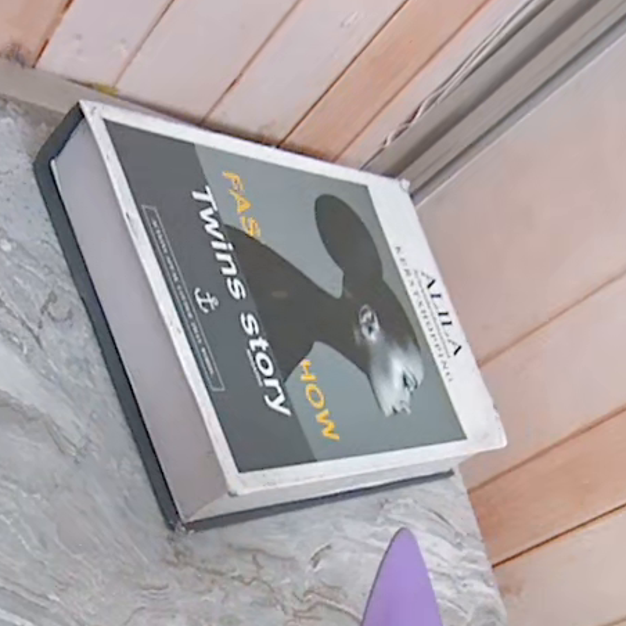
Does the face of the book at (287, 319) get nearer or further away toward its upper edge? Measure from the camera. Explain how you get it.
Normal (right, down, forward): [0.71, -0.50, -0.50]
Result: further away
